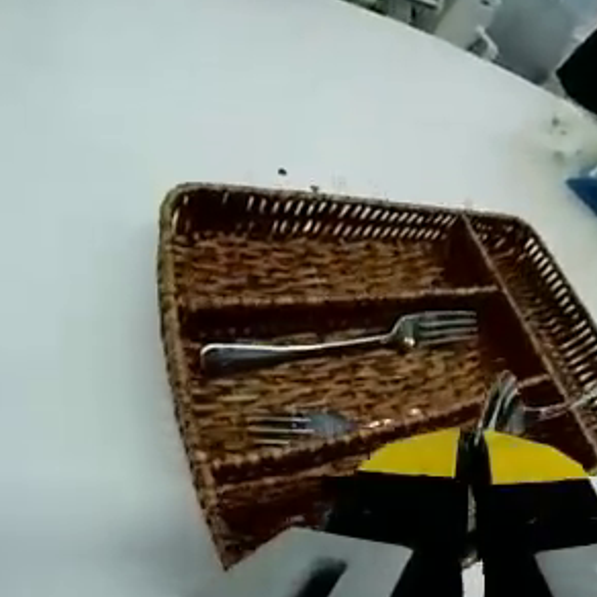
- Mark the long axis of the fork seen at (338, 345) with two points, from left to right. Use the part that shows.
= (200, 361) and (476, 321)
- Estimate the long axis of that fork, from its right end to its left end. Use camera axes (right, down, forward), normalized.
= (-0.94, 0.08, -0.33)
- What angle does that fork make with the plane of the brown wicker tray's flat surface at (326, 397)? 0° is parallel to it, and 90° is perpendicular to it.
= 3°.
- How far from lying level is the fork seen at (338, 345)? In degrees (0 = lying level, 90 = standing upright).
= 4°.
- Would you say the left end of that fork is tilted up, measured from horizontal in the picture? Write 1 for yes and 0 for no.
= 0
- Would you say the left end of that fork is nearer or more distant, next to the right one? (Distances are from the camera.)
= Nearer.
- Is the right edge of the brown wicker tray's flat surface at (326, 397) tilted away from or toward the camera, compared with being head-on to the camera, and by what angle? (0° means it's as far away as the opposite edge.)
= Away by 20°.
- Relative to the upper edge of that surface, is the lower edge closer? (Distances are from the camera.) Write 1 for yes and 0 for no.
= 1
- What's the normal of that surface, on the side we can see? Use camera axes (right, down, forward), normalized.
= (0.30, -0.53, -0.79)
